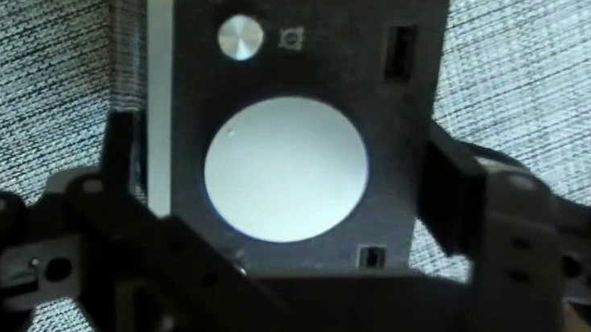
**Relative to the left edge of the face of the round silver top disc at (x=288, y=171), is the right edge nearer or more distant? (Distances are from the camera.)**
more distant

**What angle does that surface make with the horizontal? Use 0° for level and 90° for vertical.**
9 degrees

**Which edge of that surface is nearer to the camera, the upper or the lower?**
the upper edge

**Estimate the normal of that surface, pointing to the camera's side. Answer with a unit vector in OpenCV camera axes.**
x=0.22, y=0.43, z=-0.88

